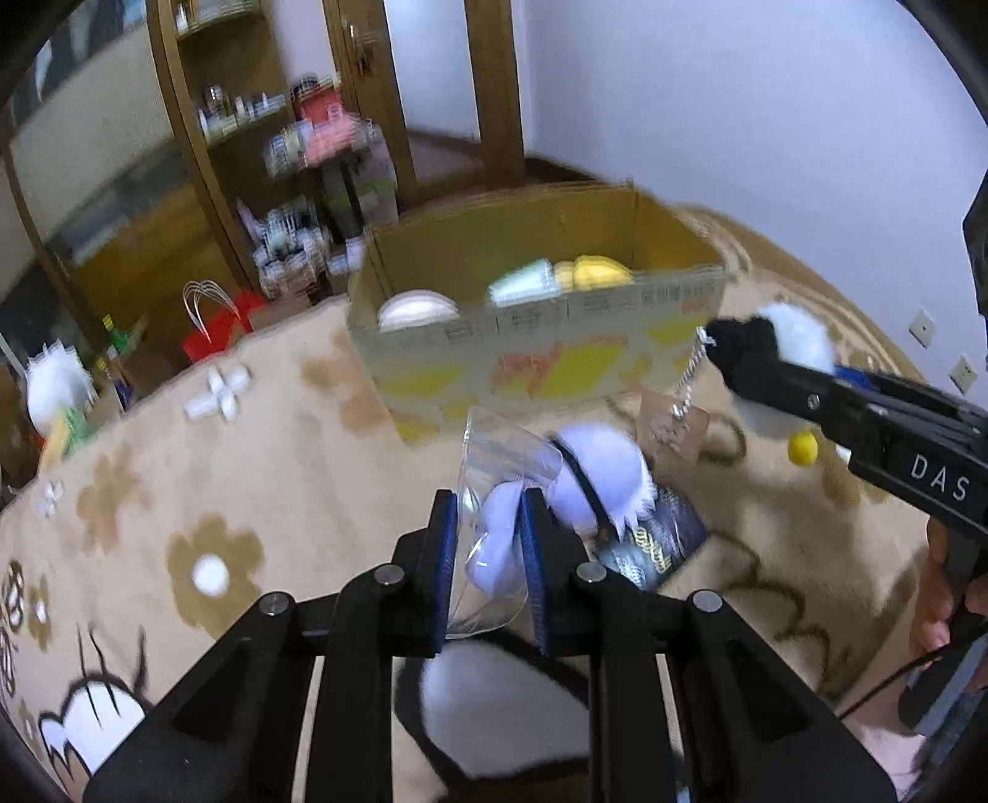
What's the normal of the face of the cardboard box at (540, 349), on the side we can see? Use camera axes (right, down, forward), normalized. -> x=0.18, y=0.78, z=-0.60
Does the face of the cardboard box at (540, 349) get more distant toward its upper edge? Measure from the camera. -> No
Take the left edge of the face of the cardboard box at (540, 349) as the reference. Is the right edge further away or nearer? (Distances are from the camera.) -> Further away
